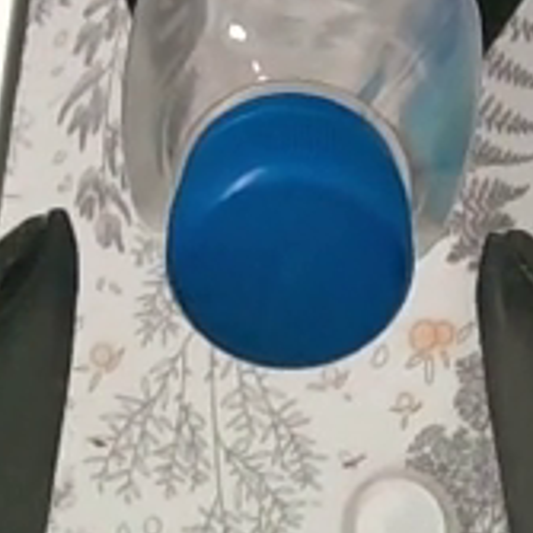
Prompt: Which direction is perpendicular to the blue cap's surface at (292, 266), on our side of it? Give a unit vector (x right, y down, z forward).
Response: [-0.02, 0.43, -0.90]

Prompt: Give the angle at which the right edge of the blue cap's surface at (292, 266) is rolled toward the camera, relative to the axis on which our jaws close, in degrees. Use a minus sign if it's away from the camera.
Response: 0

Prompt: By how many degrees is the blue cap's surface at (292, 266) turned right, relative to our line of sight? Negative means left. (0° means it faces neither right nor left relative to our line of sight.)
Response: 0

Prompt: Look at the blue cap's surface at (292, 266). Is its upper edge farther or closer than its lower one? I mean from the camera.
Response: closer

